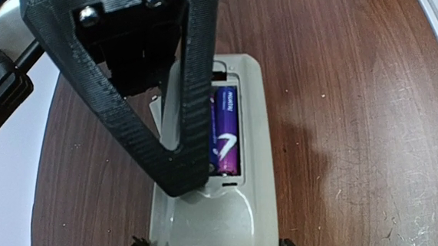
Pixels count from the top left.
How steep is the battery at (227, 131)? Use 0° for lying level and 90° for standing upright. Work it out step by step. Ends: upper (226, 86); lower (229, 175)
Axis, lower to upper (right, down, forward): [-0.02, -0.87, 0.50]
Up: [-0.41, -0.31, -0.86]
Result: 9 degrees.
